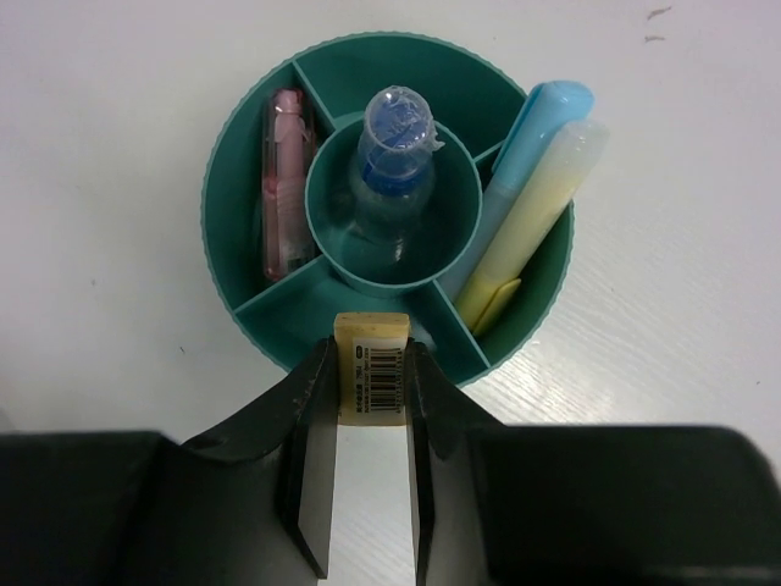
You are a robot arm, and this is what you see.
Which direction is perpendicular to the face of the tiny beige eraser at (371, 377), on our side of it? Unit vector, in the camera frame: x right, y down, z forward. (-0.04, 0.34, -0.94)
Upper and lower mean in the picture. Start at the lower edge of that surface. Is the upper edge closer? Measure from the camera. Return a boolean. True
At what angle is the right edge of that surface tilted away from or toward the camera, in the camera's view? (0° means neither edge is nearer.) 5 degrees toward the camera
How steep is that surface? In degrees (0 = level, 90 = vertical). 24 degrees
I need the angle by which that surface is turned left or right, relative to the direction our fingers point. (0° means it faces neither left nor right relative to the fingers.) 3 degrees left
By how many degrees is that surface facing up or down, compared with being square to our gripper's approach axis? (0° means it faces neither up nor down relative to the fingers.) 30 degrees up
